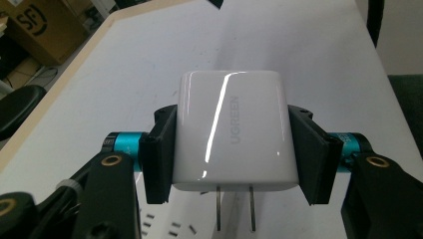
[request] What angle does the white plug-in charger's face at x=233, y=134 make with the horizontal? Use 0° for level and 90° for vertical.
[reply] 22 deg
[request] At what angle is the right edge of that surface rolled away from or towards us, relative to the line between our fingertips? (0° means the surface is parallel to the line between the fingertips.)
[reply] 2 deg towards us
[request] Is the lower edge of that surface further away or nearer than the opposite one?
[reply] Nearer
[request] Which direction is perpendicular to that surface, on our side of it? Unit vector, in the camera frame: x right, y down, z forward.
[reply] x=-0.04, y=-0.36, z=-0.93
